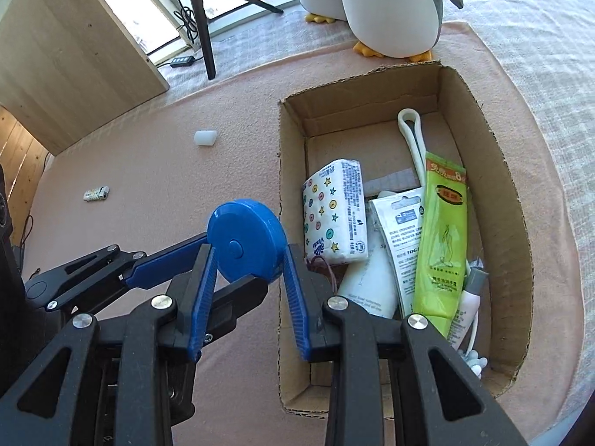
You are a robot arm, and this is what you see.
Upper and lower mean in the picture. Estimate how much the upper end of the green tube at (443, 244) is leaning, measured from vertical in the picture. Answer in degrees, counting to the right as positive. 6
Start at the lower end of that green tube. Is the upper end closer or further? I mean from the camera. further
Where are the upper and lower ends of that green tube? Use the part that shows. (445, 151) and (426, 335)
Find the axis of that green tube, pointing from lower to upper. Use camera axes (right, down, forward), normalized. x=0.35, y=-0.84, z=0.43
